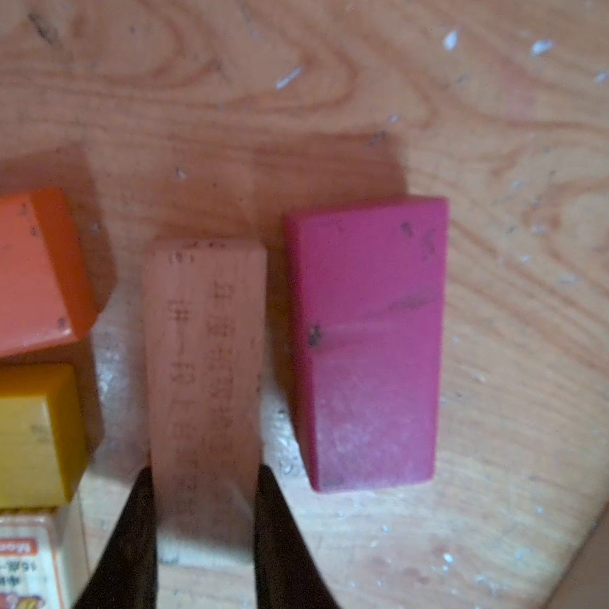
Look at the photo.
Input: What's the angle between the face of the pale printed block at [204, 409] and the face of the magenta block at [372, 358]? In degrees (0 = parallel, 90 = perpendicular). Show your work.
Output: Normal (right, down, forward): x=0.25, y=0.26, z=-0.93
Other normal: x=0.23, y=0.31, z=-0.92
Result: 3 degrees.
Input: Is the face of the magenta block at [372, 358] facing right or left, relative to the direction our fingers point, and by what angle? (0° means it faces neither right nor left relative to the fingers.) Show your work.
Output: Normal (right, down, forward): x=0.23, y=0.31, z=-0.92
Fingers: x=-0.24, y=-0.49, z=0.84
Result: Left by 1 degree.
